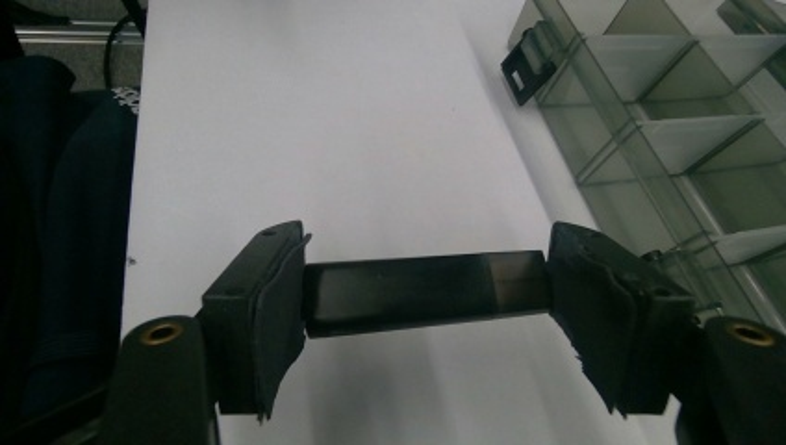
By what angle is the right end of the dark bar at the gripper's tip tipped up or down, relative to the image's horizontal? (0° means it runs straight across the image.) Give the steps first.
Ends: right <548, 282>; left <305, 301>
Result: up by 4°
